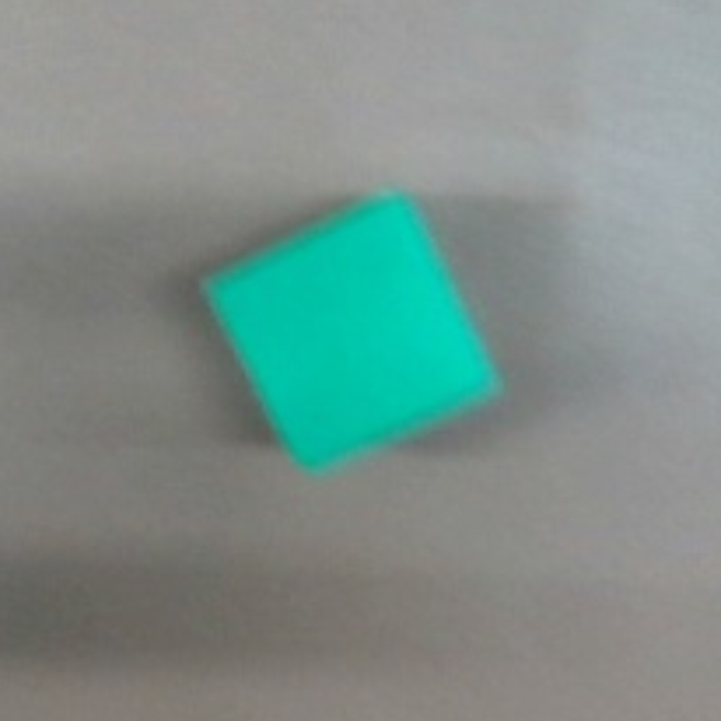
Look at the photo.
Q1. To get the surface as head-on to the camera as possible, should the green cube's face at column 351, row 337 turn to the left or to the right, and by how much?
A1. Turn it 6° to the right.

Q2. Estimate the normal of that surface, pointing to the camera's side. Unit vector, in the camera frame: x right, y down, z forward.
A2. [-0.10, 0.15, -0.98]

